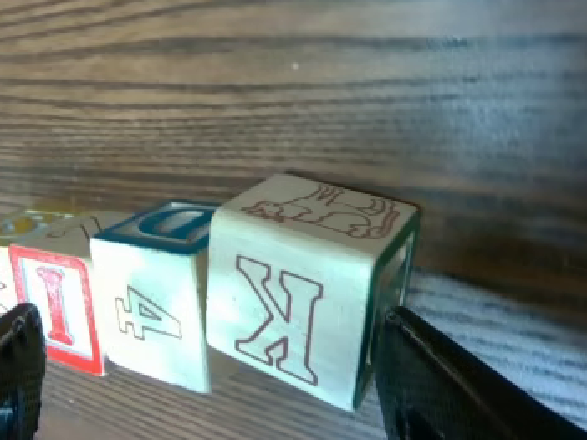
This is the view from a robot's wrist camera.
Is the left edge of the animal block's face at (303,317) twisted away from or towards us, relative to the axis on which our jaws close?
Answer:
away
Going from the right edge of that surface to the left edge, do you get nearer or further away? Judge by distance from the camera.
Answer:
further away
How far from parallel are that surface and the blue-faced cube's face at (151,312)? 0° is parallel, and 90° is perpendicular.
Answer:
2 deg
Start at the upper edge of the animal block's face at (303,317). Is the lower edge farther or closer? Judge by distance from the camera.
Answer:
farther
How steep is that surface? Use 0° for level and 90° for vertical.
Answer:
1 deg
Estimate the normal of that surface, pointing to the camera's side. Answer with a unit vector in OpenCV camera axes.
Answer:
[-0.44, 0.33, -0.84]
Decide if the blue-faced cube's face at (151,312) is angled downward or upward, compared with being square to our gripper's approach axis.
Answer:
up
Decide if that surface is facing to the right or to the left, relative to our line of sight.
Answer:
left
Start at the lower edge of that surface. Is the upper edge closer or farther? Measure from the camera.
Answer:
closer
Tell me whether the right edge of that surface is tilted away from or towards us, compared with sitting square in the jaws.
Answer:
towards
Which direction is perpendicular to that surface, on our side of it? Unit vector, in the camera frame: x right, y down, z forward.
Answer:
[-0.41, 0.31, -0.86]
